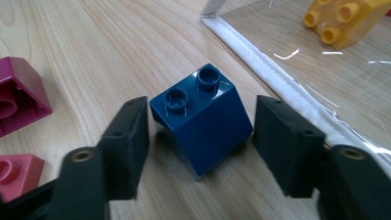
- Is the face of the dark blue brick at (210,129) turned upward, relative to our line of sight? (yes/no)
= No.
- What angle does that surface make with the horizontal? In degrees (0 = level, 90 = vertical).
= 48°.
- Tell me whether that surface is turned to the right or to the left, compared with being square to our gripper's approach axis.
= Right.
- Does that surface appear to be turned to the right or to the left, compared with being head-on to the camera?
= Right.
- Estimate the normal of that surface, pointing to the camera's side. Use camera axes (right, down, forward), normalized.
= (0.50, 0.20, -0.84)
